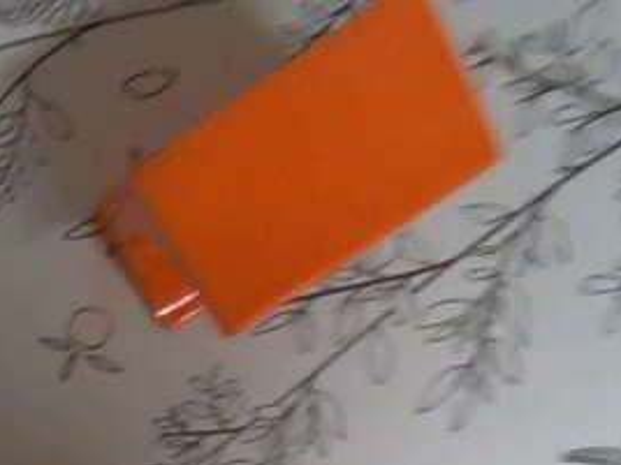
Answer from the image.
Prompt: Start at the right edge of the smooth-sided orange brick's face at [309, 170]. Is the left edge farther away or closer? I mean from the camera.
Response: Closer.

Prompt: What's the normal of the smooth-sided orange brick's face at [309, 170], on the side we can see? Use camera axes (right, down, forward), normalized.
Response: x=0.36, y=-0.07, z=-0.93

